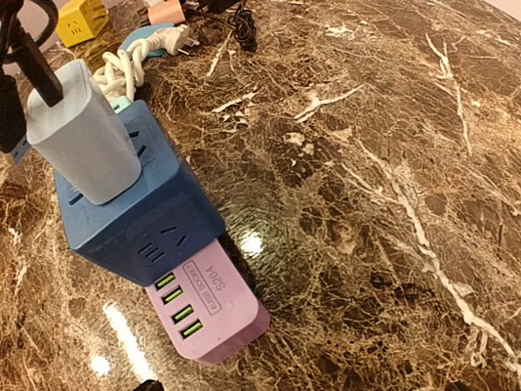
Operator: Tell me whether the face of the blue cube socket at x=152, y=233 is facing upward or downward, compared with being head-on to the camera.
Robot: Down
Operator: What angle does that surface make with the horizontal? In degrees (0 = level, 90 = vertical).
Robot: 89 degrees
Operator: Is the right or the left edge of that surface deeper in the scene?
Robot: Right
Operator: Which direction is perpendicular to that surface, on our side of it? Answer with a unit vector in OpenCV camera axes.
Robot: x=0.52, y=0.67, z=-0.52
